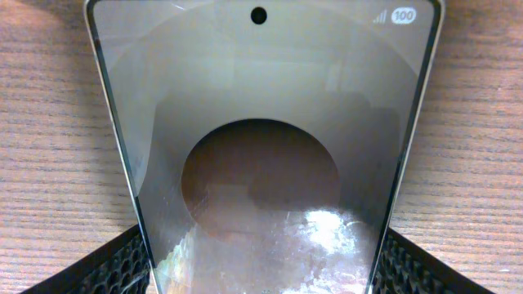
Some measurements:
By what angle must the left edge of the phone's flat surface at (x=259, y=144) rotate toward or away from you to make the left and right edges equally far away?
Turn it 3 deg toward me

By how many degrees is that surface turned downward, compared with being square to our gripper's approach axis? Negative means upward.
-2

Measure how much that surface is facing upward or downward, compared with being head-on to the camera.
24 deg down

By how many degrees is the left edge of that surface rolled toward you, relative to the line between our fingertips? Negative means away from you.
-2

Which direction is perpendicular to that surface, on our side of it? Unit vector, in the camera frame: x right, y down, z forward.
(-0.04, 0.41, -0.91)

